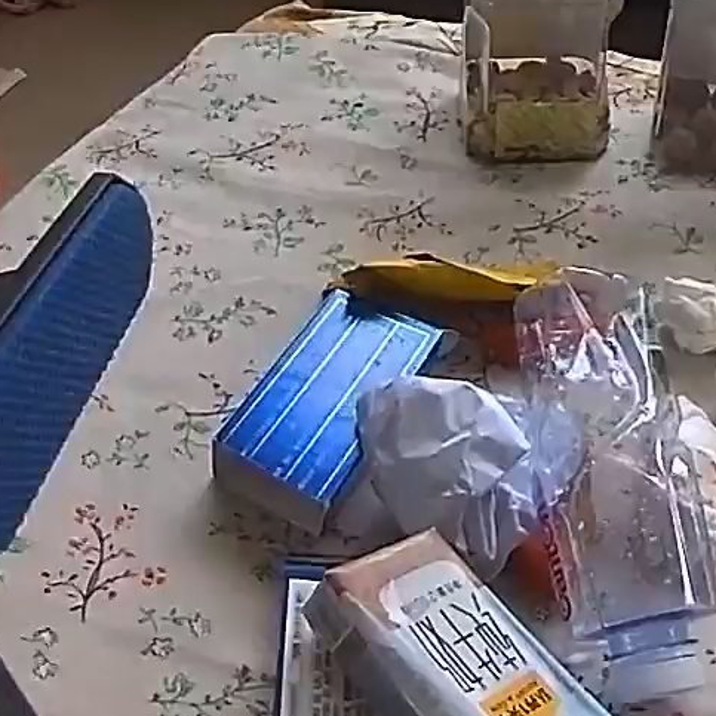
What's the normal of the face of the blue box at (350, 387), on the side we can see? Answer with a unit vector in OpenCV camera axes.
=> [-0.03, -0.67, -0.74]
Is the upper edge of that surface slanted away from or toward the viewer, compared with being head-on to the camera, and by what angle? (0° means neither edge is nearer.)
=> away by 40 degrees
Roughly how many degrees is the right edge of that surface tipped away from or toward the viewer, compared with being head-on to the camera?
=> toward by 3 degrees
